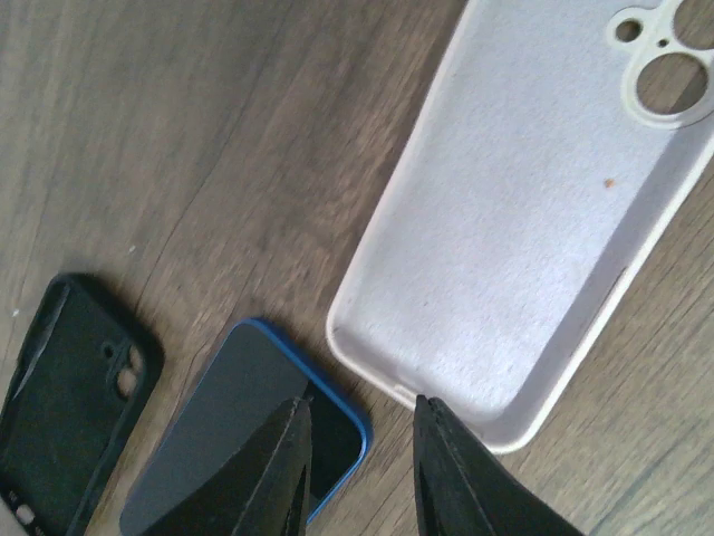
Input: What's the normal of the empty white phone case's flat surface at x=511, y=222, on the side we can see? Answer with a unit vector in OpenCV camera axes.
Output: (-0.35, 0.09, -0.93)
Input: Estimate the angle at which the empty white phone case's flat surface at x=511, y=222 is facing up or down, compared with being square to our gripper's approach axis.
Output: Up by 20°.
